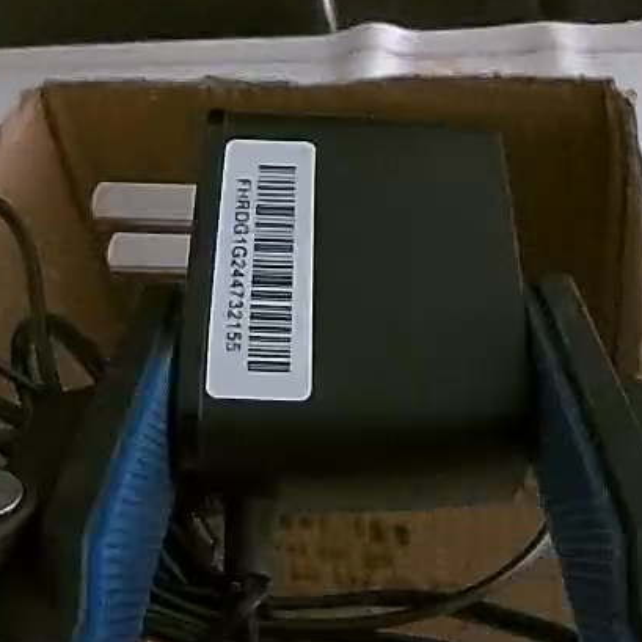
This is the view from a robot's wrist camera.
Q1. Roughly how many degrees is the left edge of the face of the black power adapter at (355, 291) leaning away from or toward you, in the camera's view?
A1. 4 degrees toward me

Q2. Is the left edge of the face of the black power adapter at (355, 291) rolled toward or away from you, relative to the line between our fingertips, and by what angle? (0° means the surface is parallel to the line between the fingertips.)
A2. 3 degrees toward me

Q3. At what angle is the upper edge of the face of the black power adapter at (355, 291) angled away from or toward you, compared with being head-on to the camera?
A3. 31 degrees away from me

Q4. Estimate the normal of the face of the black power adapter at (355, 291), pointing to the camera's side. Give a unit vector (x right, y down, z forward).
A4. x=0.03, y=-0.48, z=-0.87

